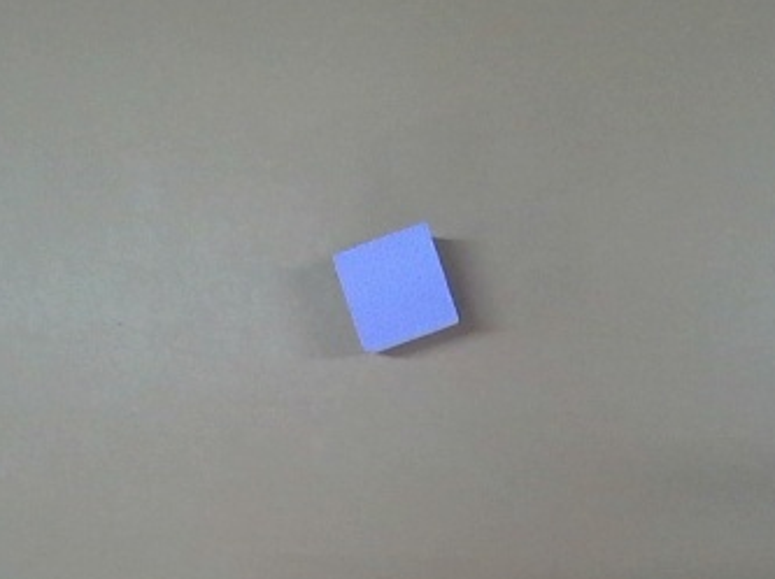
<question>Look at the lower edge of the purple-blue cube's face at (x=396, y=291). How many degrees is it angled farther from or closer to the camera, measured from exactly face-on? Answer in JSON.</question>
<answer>{"direction": "closer", "degrees": 3}</answer>
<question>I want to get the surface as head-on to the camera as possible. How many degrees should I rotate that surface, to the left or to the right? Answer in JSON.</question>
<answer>{"turn": "right", "degrees": 3}</answer>
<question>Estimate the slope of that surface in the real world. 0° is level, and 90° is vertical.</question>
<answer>1 degree</answer>
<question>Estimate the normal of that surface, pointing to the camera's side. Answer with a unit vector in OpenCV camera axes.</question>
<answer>[-0.06, -0.06, -1.00]</answer>
